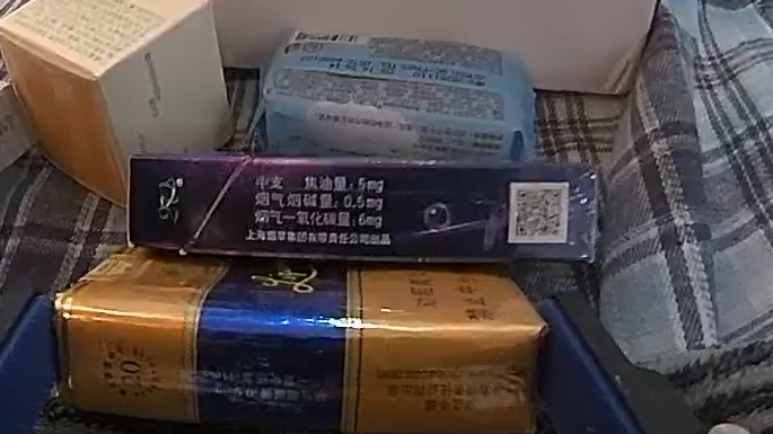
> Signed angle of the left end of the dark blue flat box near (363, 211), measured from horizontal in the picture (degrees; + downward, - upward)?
-1
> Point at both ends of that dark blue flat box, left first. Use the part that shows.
(126, 201) and (599, 213)
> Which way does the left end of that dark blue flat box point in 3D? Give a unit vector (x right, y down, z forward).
(-1.00, -0.03, -0.01)
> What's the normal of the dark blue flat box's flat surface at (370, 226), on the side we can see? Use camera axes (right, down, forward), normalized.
(0.01, -0.05, -1.00)
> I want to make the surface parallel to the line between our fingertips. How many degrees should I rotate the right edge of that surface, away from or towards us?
Turn it 8° away from us.
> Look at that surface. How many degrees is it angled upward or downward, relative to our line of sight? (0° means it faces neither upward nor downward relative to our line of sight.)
2° up.
